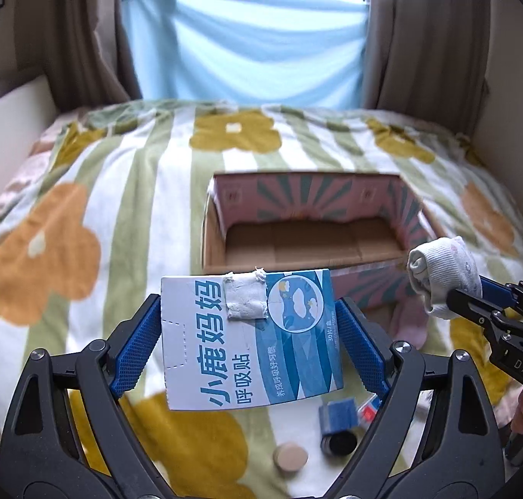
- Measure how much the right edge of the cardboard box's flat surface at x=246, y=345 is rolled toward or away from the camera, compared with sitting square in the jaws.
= 6 deg away
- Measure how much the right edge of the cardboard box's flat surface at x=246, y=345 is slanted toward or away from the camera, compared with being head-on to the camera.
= 6 deg away
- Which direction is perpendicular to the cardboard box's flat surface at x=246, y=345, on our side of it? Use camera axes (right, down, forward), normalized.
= x=0.17, y=-0.37, z=-0.91
